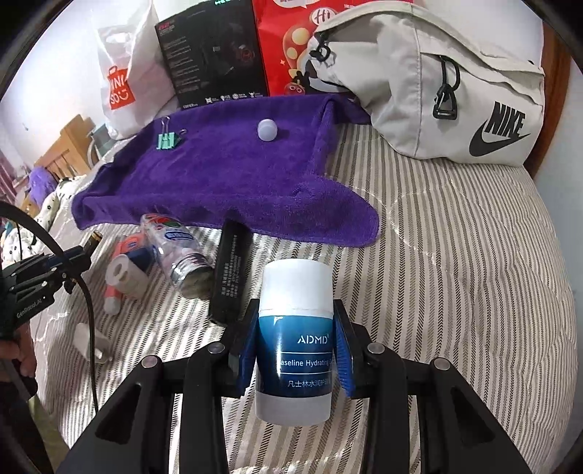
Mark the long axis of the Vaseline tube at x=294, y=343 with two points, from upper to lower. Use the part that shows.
x=301, y=259 and x=287, y=426
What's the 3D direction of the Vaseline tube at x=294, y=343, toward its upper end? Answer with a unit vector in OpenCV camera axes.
x=0.09, y=-0.88, z=0.47
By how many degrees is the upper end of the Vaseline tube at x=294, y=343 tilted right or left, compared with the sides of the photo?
5° right
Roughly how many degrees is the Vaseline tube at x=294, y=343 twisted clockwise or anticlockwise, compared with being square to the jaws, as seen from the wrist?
6° clockwise
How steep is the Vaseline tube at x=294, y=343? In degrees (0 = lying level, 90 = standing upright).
7°
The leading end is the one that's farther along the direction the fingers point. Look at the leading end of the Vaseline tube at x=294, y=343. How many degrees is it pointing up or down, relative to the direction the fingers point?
49° up
